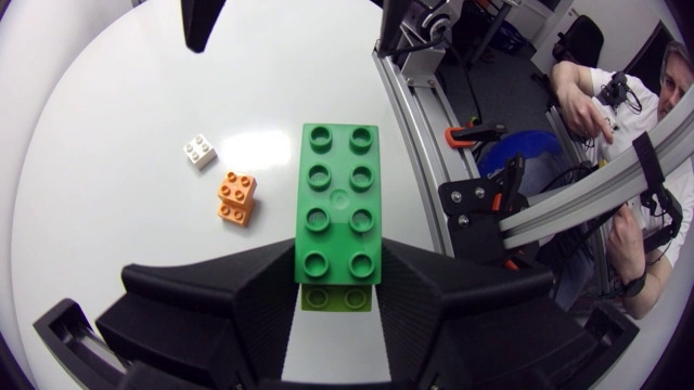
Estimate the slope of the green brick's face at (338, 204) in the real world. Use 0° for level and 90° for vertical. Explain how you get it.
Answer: Normal (right, down, forward): [0.06, -0.27, -0.96]
Up: [0.18, -0.34, -0.92]
Result: 8°
